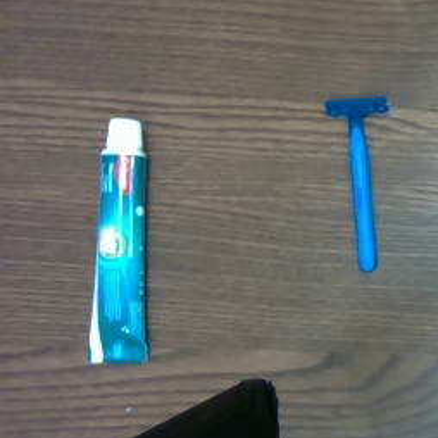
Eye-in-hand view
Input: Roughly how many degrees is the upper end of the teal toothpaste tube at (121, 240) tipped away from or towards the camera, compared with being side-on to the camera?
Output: away from the camera by 1 degree
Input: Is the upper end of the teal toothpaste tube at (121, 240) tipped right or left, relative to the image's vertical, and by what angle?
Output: right by 2 degrees
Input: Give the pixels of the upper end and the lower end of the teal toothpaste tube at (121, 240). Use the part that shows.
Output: (125, 119) and (118, 364)
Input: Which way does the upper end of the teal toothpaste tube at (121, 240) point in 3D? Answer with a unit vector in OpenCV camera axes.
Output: x=0.01, y=-1.00, z=0.05
